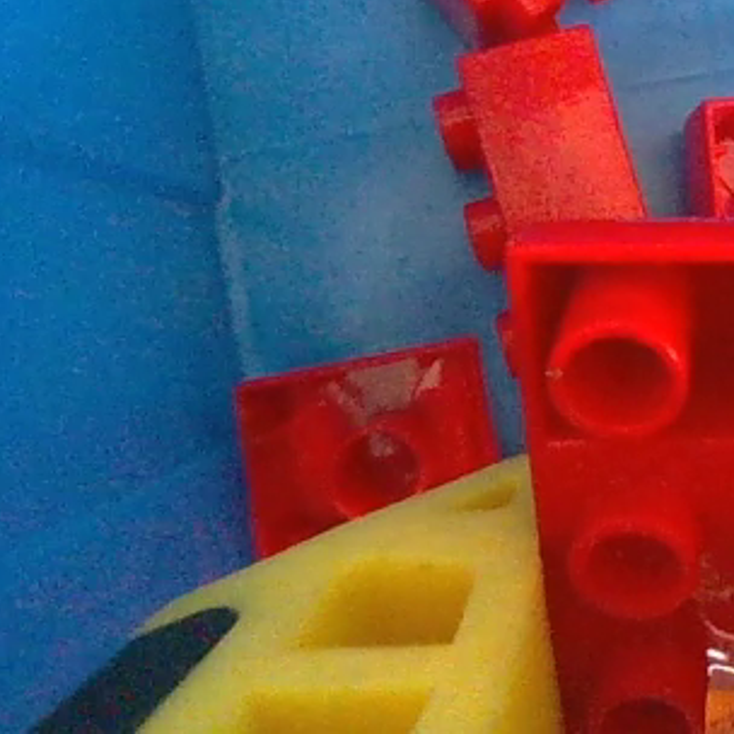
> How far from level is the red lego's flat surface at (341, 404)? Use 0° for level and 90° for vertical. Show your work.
Normal (right, down, forward): (-0.16, 0.08, -0.98)
Up: (-0.15, 0.08, -0.99)
Result: 1 degree
